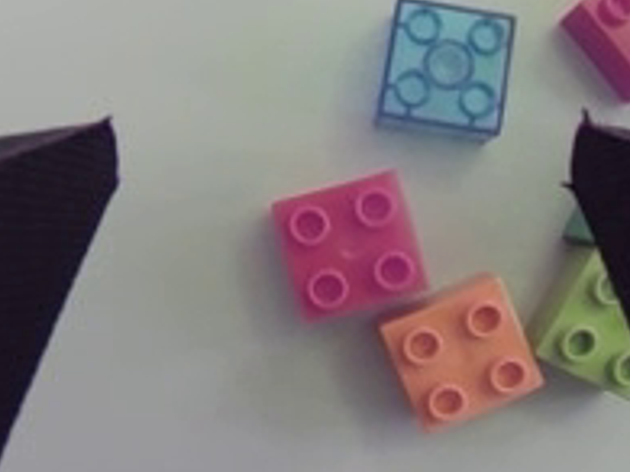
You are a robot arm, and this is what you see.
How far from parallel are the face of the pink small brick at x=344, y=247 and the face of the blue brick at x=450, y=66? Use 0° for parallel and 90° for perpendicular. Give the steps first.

Normal (right, down, forward): (-0.05, 0.02, -1.00)
Other normal: (-0.03, 0.01, -1.00)
Result: 2 degrees

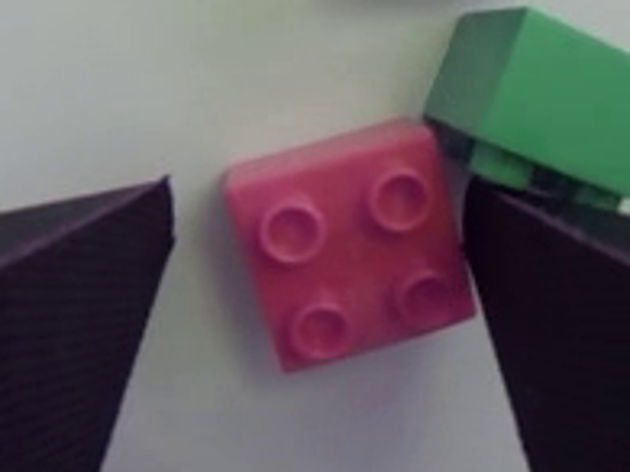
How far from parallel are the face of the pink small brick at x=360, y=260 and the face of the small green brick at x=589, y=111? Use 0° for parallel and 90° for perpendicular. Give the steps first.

Normal (right, down, forward): (0.05, 0.22, -0.97)
Other normal: (0.07, 0.25, -0.97)
Result: 2 degrees

